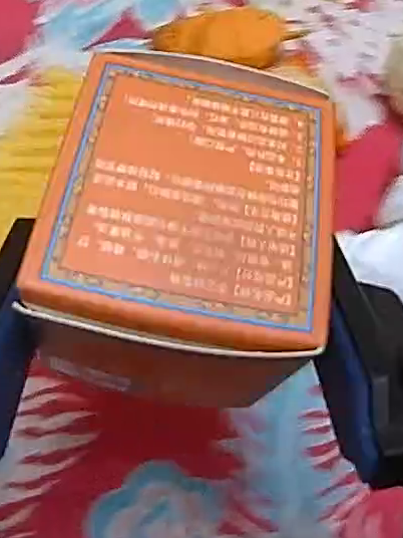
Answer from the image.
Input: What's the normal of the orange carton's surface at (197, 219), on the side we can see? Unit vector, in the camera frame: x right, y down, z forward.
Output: (0.17, -0.38, -0.91)
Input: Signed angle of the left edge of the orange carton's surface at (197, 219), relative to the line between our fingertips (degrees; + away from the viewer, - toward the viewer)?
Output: -7
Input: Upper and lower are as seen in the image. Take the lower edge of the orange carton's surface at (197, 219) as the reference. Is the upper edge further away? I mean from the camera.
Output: Yes.
